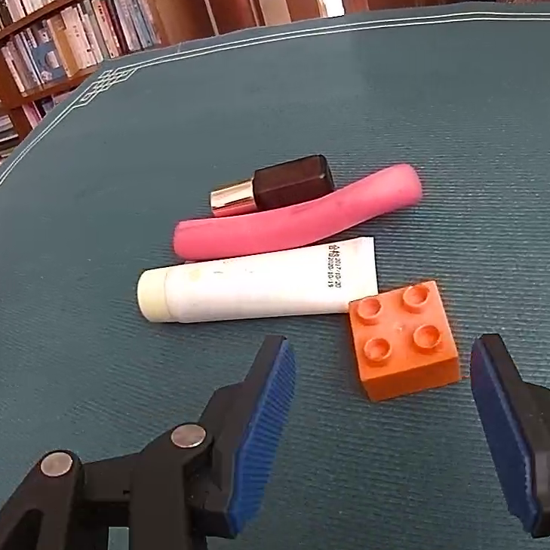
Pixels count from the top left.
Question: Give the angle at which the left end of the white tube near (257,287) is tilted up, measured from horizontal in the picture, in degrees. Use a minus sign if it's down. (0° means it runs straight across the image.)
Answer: -7

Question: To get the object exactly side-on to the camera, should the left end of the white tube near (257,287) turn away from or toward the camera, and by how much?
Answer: turn it 16 degrees toward the camera

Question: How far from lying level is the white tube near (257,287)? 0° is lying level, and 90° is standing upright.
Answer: 5 degrees

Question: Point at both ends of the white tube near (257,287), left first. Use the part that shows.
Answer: (137,301) and (378,271)

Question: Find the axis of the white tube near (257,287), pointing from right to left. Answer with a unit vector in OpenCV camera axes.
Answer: x=-0.97, y=0.13, z=0.21

